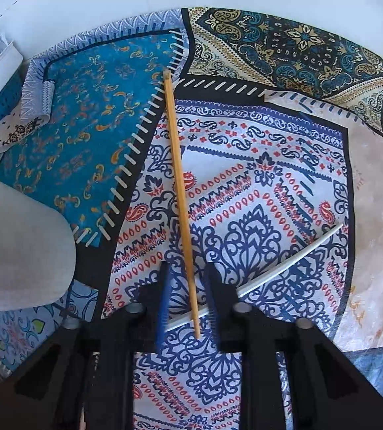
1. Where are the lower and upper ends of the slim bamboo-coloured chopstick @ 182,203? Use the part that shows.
198,338 and 166,69
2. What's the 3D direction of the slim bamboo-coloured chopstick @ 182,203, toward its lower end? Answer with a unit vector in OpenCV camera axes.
x=0.12, y=0.96, z=-0.25
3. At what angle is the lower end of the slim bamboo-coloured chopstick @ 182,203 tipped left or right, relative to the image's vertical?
Right by 7 degrees
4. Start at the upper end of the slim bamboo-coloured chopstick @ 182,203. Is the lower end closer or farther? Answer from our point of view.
Closer
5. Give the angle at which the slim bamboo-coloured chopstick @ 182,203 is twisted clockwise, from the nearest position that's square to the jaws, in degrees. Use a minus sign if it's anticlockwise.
-8
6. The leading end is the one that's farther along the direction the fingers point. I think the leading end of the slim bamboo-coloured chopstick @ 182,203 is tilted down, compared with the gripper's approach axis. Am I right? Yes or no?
No
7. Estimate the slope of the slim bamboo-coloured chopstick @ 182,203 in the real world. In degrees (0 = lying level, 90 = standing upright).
0 degrees
